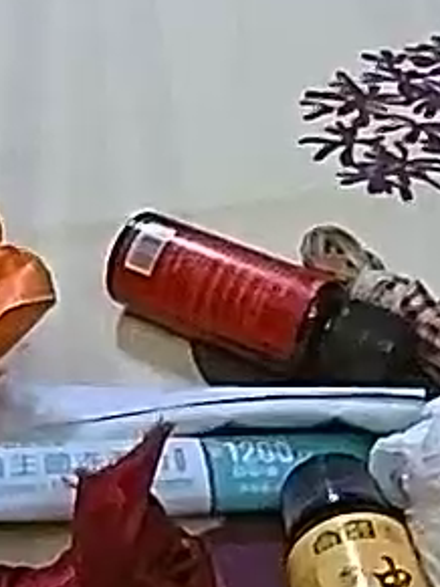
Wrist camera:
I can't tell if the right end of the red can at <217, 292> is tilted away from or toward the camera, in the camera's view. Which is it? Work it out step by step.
Ends: right <323, 332>; left <111, 251>
Axis, left to right (right, down, forward): x=0.85, y=0.33, z=-0.41
Result: Toward the camera.
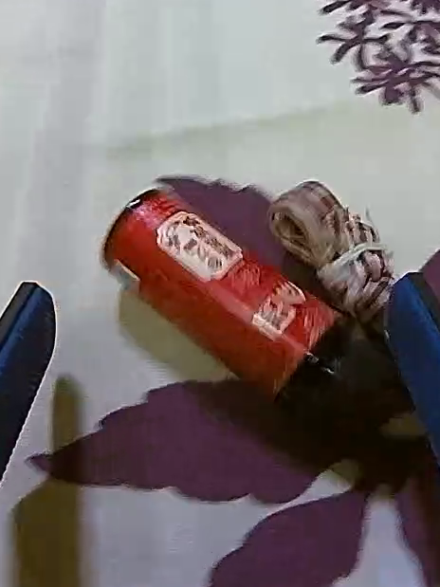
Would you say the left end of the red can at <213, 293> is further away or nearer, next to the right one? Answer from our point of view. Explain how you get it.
Ends: left <119, 214>; right <309, 368>
Axis, right to left (right, down, forward): x=-0.76, y=-0.62, z=0.22
Result: Further away.
